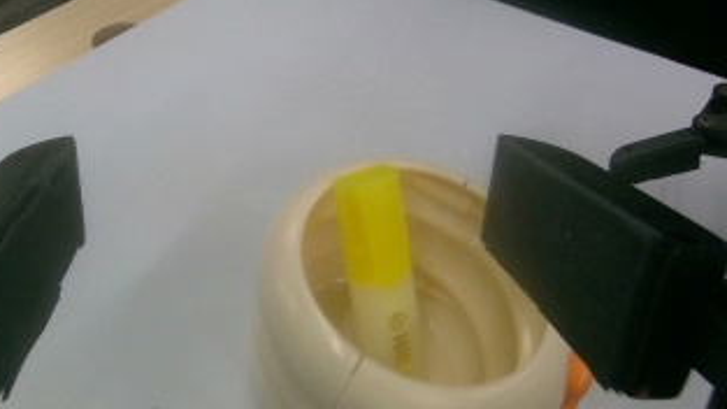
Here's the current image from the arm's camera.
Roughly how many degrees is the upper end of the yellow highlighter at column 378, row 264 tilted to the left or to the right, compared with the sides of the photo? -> left by 7 deg
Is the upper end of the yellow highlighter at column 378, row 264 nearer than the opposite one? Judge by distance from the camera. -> yes
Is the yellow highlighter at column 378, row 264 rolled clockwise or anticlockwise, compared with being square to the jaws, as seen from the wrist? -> anticlockwise
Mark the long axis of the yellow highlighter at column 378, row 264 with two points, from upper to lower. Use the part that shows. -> column 367, row 166 and column 390, row 373
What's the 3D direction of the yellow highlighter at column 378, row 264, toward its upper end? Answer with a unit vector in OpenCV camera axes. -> x=-0.09, y=-0.94, z=-0.34
